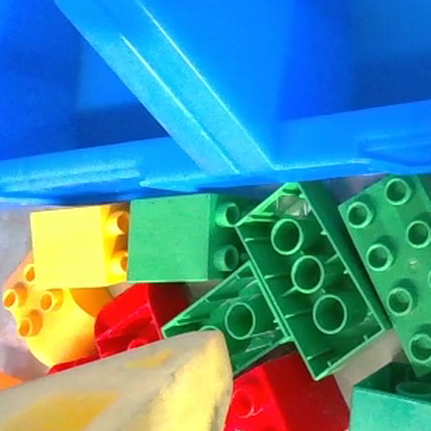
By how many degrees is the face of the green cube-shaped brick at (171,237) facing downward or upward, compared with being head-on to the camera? 3° upward.
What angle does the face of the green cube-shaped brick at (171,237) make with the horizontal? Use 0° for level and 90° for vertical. 2°.
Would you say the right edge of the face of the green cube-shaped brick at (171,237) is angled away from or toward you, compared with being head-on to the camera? Toward me.
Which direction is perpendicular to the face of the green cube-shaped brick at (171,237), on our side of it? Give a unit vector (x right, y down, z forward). (-0.63, -0.06, -0.77)
